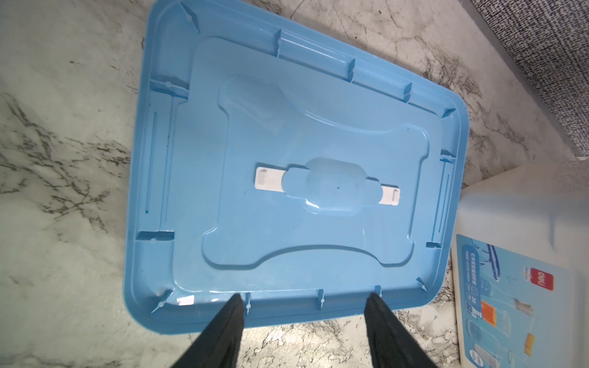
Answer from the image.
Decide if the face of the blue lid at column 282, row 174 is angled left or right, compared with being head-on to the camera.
Right
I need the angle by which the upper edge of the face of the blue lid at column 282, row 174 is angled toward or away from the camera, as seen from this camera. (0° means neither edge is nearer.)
Toward by 2°
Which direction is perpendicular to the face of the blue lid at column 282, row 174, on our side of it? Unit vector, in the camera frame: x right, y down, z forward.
[0.30, 0.08, -0.95]
